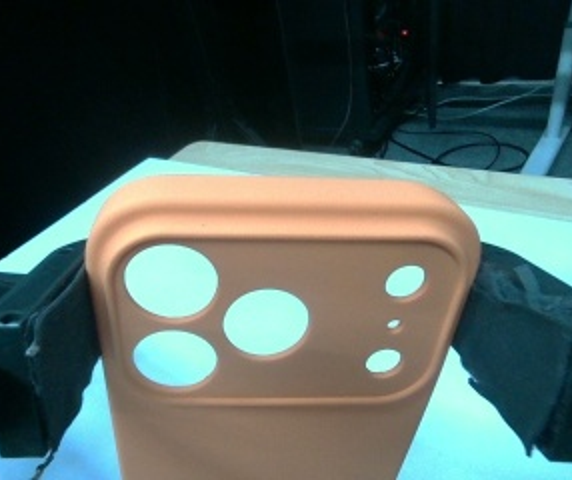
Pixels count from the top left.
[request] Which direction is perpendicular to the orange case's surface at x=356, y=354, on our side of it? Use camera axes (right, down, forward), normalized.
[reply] (0.11, 0.44, -0.89)
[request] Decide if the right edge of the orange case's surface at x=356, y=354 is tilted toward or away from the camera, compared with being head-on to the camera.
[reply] Away from the camera
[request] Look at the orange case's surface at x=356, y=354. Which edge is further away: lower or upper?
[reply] The lower edge
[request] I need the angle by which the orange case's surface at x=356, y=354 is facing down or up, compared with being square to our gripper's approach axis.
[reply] Down by 8°
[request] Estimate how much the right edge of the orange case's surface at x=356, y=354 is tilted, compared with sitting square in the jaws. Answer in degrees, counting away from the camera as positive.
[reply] 0
